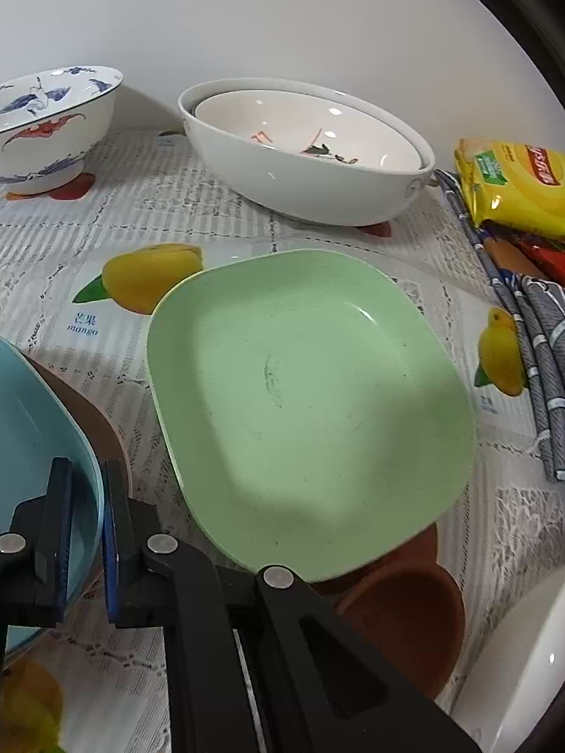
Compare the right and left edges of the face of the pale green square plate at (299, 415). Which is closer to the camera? left
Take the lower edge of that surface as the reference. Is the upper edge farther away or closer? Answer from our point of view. farther away
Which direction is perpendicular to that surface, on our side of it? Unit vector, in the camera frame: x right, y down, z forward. (0.23, -0.51, -0.83)
